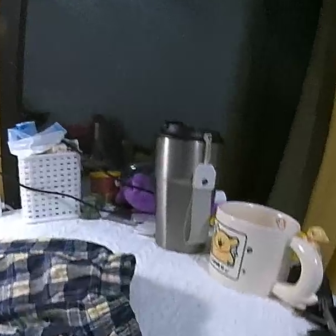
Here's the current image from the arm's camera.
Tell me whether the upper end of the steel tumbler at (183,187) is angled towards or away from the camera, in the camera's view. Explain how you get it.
Ends: upper (185,121); lower (179,253)
Axis, lower to upper (right, down, forward): [0.04, -0.99, -0.14]
Result: towards
